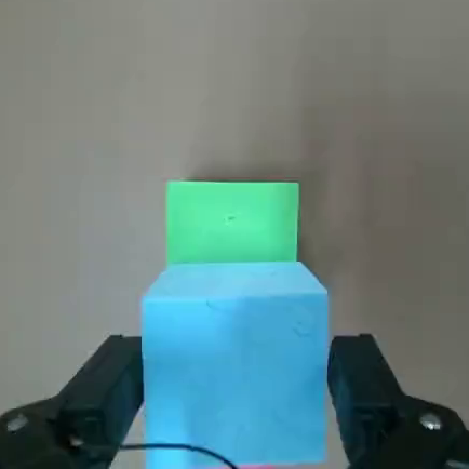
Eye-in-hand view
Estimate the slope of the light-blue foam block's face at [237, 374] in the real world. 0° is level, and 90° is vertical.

4°

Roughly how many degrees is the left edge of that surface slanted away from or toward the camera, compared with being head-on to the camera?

0°

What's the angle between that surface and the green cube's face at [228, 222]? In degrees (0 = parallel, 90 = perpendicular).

3°

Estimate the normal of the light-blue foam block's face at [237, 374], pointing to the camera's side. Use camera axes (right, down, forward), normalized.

(-0.01, 0.06, -1.00)

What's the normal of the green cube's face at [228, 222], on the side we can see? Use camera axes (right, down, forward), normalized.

(-0.06, 0.08, -0.99)

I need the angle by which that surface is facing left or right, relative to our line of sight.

4° left

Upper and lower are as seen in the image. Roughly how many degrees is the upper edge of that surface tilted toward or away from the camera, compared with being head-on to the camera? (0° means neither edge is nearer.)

3° toward

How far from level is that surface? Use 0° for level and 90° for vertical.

1°

